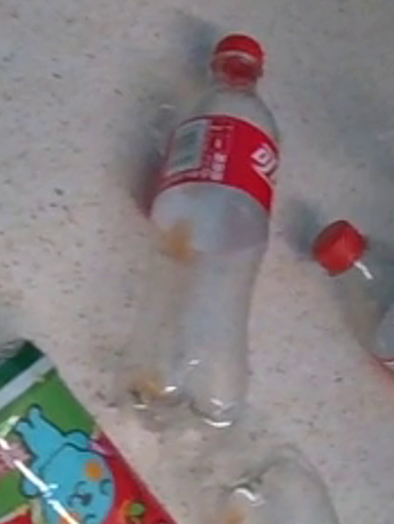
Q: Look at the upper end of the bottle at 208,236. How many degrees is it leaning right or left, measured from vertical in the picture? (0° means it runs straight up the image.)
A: right by 9°
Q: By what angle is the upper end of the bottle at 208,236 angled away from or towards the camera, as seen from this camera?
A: away from the camera by 32°
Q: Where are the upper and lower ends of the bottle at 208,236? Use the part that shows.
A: 241,34 and 176,431
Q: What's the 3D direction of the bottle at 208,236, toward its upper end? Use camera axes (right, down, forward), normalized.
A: x=0.15, y=-0.87, z=0.47
